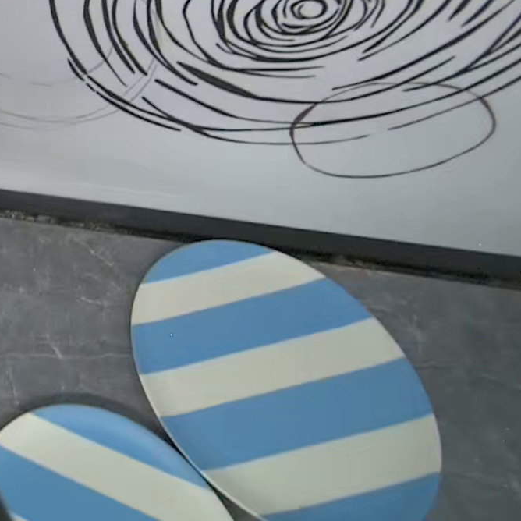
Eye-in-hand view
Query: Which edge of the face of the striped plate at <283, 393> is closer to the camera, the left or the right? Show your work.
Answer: Normal (right, down, forward): [0.35, -0.44, -0.83]
Result: left
